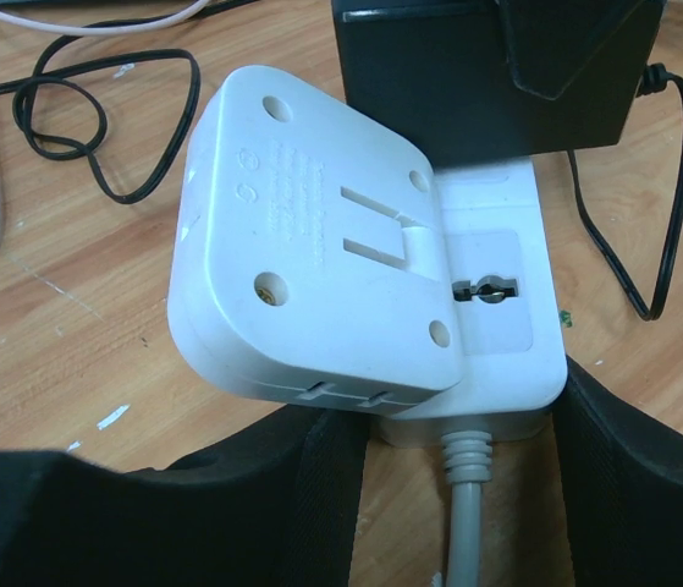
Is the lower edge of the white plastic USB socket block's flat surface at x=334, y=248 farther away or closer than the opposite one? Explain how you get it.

Normal (right, down, forward): [0.49, -0.45, -0.75]
Result: Closer.

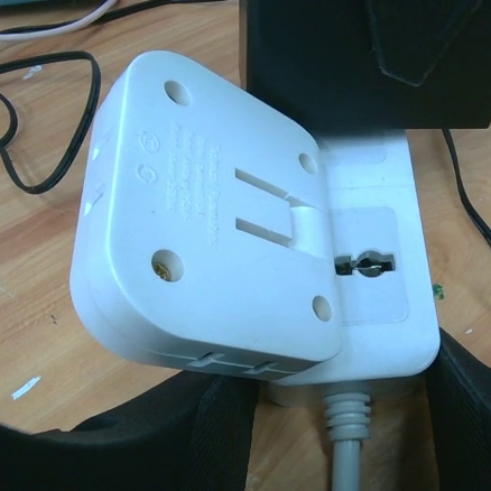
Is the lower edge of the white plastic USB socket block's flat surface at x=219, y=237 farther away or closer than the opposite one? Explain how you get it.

Normal (right, down, forward): [0.60, -0.42, -0.68]
Result: Closer.

